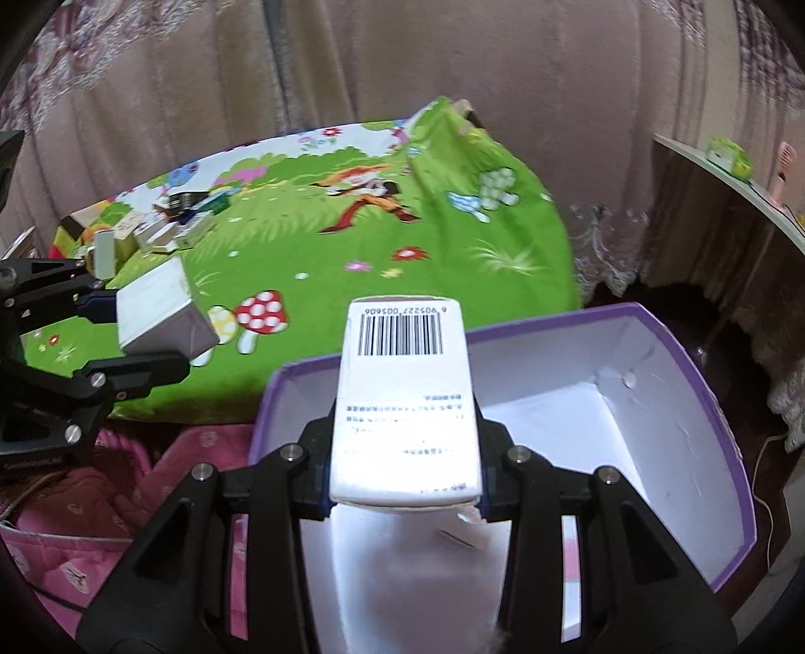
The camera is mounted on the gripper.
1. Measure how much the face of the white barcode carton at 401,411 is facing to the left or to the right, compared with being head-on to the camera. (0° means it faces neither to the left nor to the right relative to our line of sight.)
2° left.
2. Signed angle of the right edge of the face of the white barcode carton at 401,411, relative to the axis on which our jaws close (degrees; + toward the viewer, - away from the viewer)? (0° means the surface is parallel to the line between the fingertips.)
1
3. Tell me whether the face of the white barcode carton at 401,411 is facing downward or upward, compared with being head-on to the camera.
Up.
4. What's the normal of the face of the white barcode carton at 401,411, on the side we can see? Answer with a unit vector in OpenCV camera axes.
(-0.02, -0.58, -0.81)
